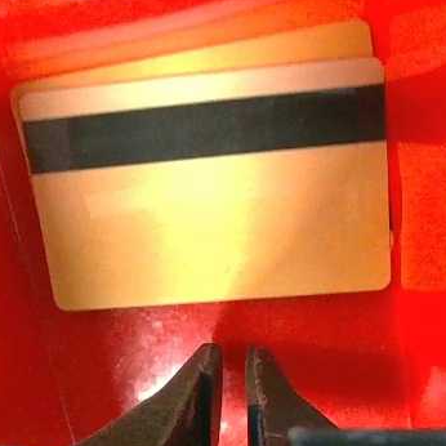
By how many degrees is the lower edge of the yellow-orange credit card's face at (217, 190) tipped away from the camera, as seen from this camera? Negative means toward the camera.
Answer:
6
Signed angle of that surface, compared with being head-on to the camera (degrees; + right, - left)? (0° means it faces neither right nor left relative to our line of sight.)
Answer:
-7
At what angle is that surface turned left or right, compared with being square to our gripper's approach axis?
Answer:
4° left
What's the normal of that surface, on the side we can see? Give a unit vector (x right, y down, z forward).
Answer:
(-0.12, 0.17, -0.98)
